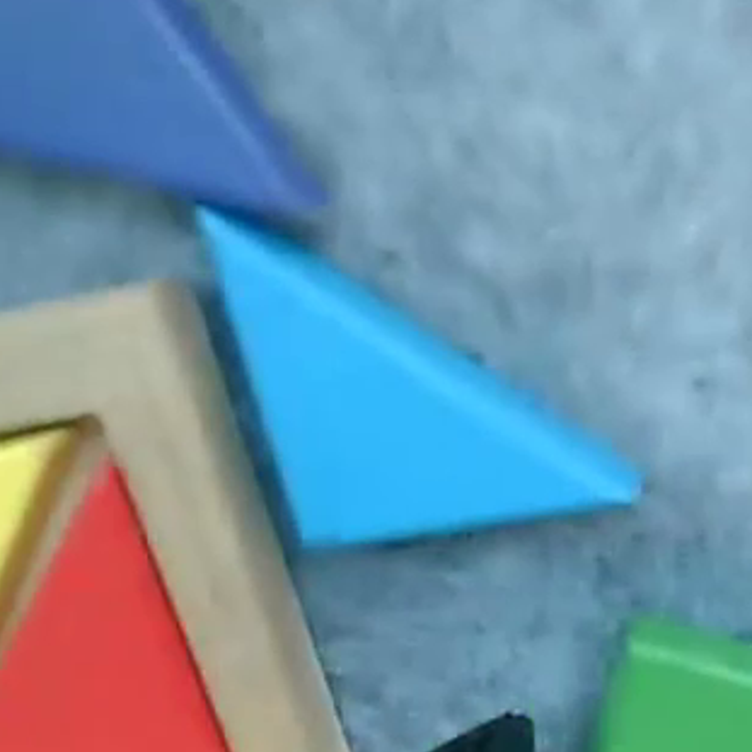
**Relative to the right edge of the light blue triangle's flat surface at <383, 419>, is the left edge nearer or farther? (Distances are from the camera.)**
Farther

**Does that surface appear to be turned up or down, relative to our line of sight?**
Down

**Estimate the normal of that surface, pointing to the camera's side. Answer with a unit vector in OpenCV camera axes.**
(-0.23, 0.23, -0.94)

